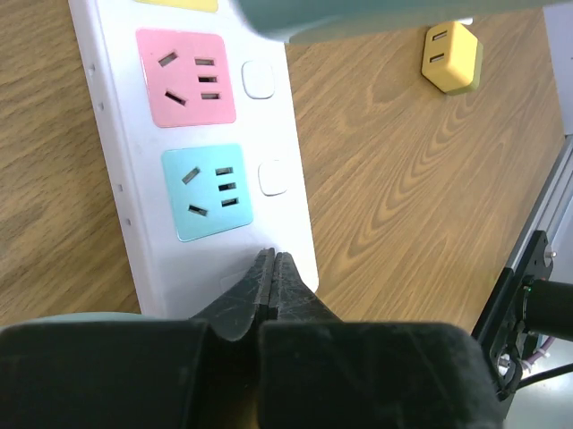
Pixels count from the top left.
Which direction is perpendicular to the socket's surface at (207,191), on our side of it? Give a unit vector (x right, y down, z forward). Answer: x=0.61, y=0.02, z=-0.79
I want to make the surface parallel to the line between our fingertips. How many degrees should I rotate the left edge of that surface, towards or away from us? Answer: turn it away from us by 38 degrees
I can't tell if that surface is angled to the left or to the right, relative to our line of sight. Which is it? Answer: to the right
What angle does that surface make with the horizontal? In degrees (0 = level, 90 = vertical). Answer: 0 degrees
